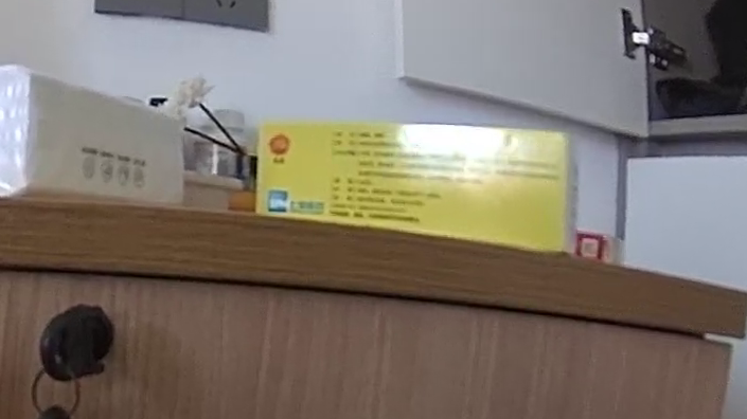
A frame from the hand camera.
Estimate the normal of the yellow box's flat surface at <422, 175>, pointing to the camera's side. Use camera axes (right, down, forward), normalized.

(-0.37, -0.08, -0.93)

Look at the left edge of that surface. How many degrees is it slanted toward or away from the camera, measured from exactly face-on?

away by 18 deg

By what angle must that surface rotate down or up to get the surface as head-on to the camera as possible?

turn it down by 7 deg

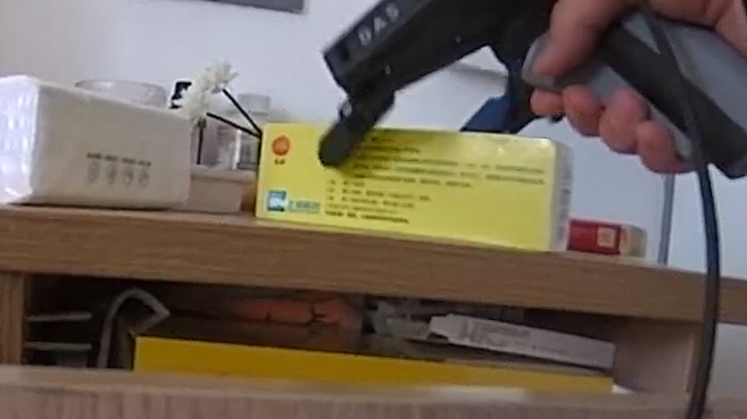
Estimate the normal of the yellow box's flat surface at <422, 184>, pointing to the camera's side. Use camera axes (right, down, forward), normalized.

(-0.44, -0.04, -0.90)

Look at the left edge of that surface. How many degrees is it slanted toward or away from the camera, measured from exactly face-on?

away by 23 deg

